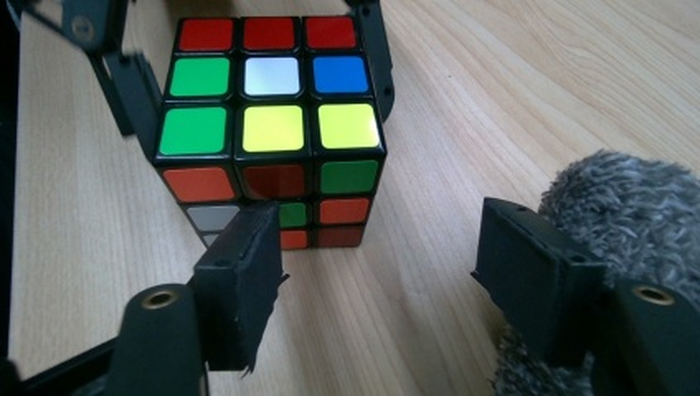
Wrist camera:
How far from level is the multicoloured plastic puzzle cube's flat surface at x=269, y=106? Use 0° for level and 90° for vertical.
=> 5°
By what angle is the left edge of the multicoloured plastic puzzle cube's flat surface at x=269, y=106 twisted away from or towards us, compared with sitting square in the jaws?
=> towards by 2°
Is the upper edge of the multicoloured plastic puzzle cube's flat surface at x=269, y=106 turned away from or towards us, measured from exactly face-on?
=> away
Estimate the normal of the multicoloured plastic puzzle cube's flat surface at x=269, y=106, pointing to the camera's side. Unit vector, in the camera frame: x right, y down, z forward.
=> (0.05, -0.41, -0.91)
